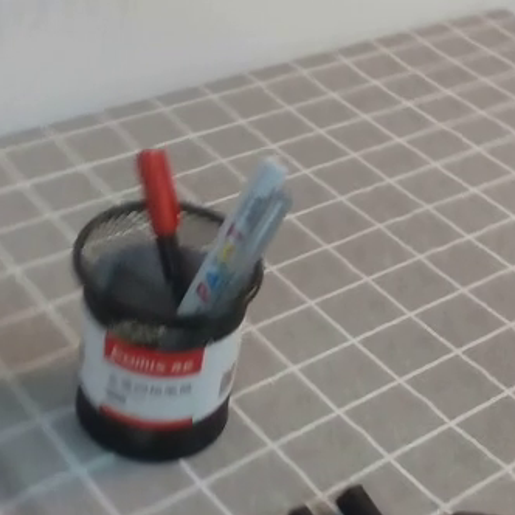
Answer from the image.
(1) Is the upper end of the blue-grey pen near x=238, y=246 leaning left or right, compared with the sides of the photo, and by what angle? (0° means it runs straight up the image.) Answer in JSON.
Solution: {"direction": "right", "degrees": 30}
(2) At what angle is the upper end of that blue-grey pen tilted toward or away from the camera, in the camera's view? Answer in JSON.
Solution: {"direction": "toward", "degrees": 5}
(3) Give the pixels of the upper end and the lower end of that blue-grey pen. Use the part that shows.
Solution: x=285, y=166 and x=193, y=323
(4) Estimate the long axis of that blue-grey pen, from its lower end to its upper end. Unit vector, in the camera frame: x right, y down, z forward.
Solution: x=0.50, y=-0.86, z=-0.09
